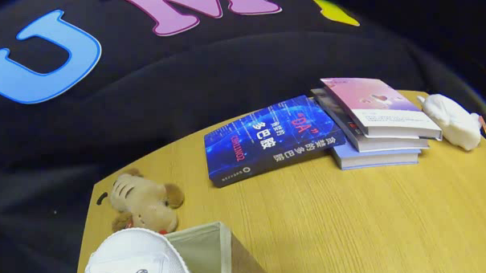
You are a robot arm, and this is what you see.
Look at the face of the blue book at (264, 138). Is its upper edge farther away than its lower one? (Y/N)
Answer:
Y
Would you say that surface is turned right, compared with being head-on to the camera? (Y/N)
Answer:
N
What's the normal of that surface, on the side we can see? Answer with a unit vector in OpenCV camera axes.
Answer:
(-0.49, -0.69, -0.54)
